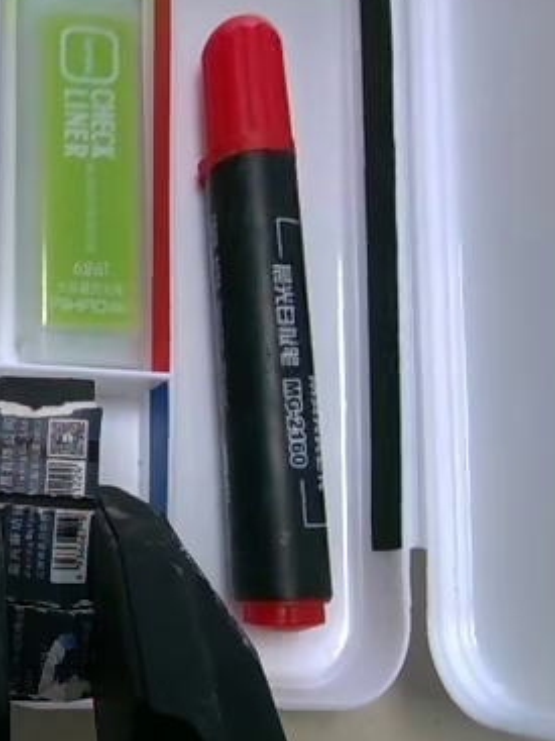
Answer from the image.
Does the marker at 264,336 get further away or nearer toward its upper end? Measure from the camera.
further away

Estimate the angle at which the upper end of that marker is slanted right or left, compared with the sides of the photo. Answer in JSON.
{"direction": "left", "degrees": 4}

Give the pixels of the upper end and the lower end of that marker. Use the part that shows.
240,16 and 284,630

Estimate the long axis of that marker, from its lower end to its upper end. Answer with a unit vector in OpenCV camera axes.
x=-0.09, y=-0.97, z=0.22

